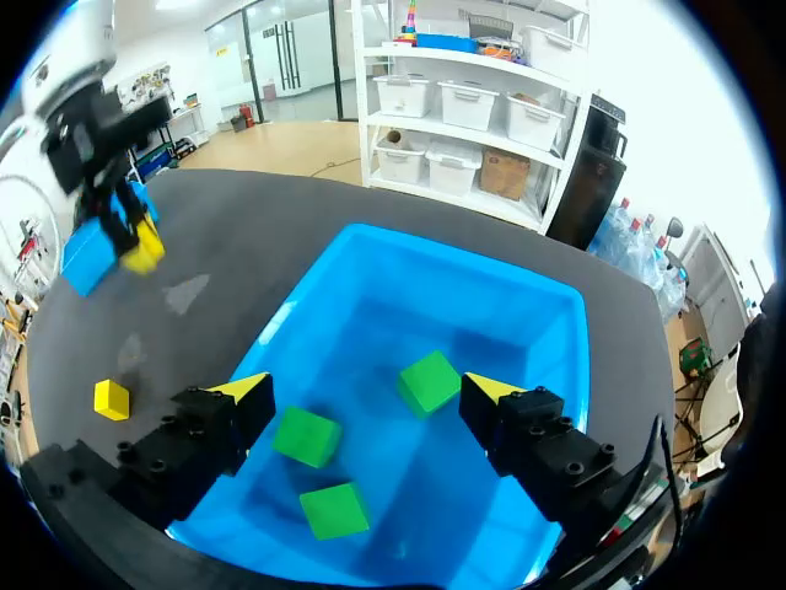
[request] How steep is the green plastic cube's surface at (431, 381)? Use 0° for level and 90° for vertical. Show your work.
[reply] Normal (right, down, forward): x=0.10, y=-0.49, z=-0.87
Up: x=0.02, y=-0.60, z=-0.80
Result: 9 deg
